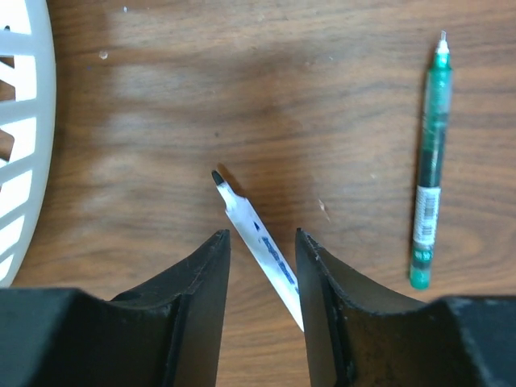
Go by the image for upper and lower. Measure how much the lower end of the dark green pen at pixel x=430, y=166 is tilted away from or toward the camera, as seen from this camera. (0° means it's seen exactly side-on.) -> Away by 19°
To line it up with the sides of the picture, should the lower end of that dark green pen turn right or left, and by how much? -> Turn it right by 6°
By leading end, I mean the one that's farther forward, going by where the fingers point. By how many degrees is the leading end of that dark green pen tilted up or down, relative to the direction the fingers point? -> Up by 62°
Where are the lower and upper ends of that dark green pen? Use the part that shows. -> x=418, y=288 and x=443, y=31
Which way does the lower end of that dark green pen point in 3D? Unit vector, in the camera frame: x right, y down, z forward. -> (0.11, 0.93, 0.36)
